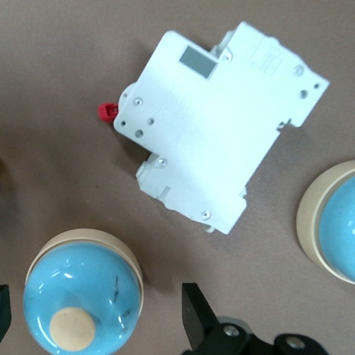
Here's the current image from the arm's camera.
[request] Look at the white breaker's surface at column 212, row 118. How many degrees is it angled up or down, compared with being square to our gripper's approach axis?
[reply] 1° down
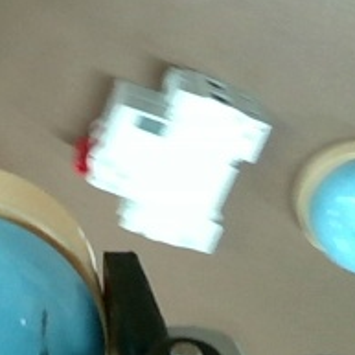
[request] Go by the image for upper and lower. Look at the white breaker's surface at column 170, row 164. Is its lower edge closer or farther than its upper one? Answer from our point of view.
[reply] farther
